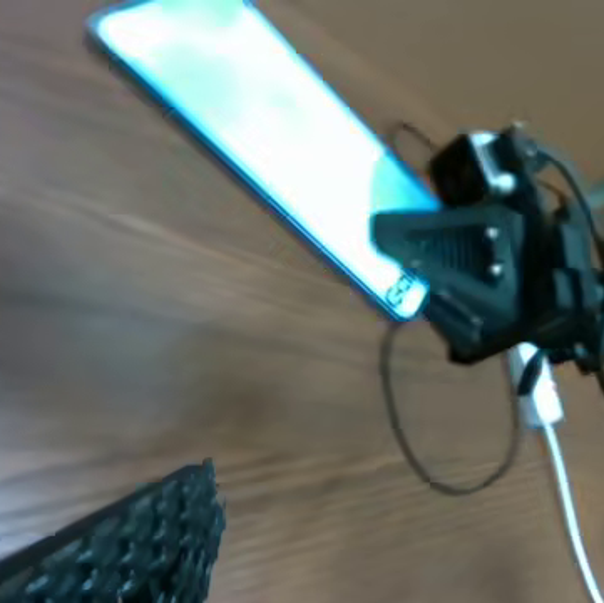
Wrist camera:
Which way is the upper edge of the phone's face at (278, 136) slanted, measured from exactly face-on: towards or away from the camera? away from the camera
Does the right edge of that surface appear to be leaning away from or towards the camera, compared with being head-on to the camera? away from the camera
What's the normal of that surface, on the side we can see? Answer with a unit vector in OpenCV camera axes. x=0.48, y=-0.35, z=-0.80
